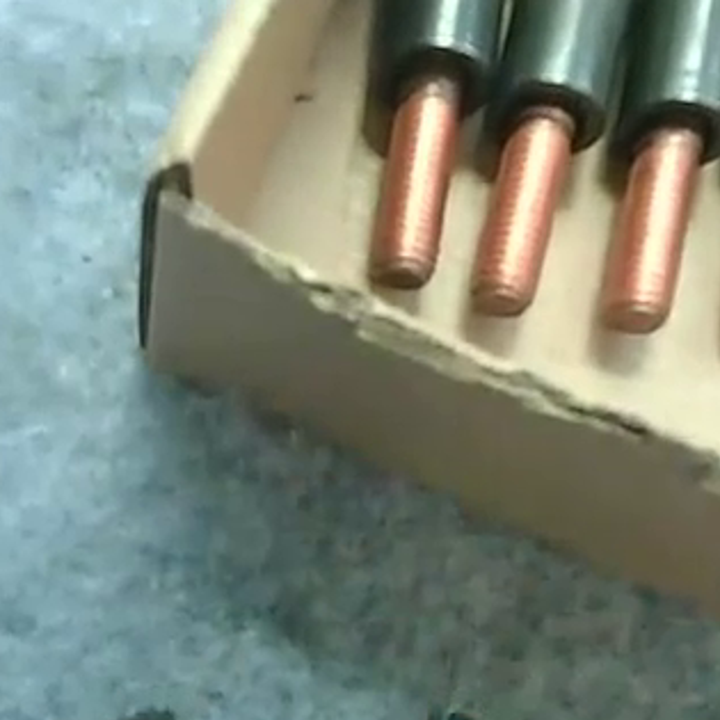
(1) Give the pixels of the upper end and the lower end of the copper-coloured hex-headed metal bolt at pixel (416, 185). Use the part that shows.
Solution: (438, 74) and (396, 288)
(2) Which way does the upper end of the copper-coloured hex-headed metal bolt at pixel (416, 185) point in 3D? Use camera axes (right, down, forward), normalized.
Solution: (0.17, -0.93, 0.33)
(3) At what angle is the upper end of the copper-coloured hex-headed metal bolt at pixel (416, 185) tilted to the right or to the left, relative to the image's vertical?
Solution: 11° right.
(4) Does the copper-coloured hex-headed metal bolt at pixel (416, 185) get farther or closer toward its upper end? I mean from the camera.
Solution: Farther.
